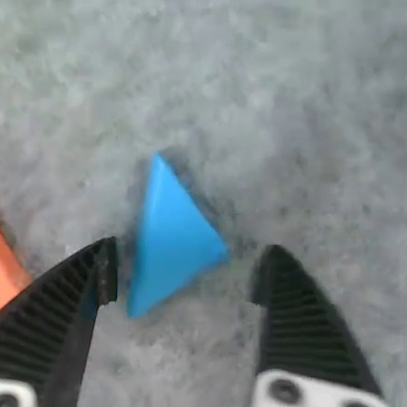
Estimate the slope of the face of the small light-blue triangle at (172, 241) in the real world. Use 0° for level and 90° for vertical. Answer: 1°
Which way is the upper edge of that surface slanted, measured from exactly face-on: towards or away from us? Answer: towards
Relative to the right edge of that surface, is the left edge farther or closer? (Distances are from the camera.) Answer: closer
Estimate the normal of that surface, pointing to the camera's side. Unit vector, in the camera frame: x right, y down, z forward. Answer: x=0.32, y=0.35, z=-0.88
